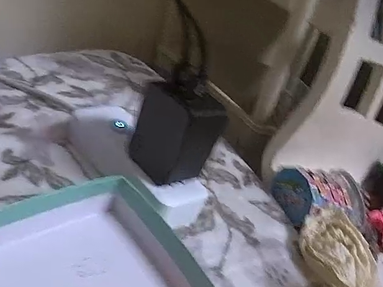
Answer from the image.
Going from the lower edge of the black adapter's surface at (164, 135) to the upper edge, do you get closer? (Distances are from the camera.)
yep

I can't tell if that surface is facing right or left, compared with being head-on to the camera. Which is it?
left

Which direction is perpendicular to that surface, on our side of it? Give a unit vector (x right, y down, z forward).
(-0.65, 0.18, -0.74)

